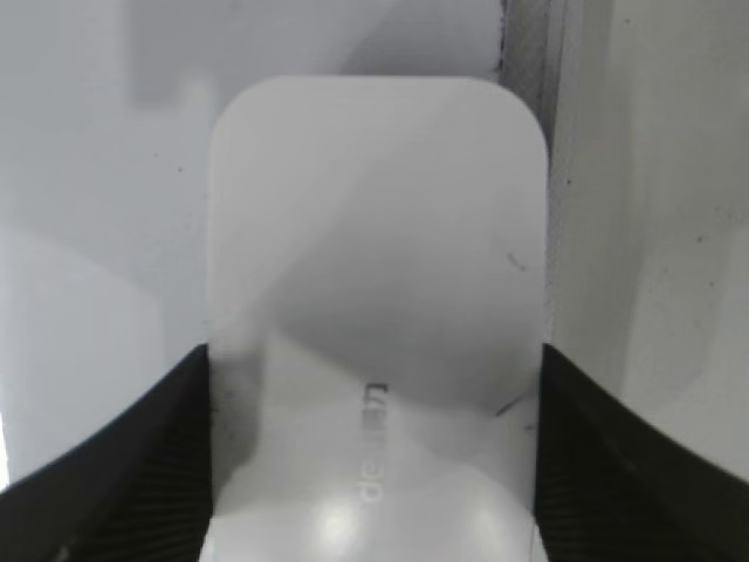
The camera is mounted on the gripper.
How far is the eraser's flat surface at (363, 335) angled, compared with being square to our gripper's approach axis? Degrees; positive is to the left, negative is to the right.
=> 2
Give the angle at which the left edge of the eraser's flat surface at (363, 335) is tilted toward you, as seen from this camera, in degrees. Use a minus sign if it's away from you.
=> -2
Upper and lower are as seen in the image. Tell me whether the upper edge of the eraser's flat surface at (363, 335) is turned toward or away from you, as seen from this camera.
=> toward
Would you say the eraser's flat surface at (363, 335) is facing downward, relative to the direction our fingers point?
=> no
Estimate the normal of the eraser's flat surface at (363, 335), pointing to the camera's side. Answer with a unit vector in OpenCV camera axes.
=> x=-0.01, y=0.10, z=-0.99
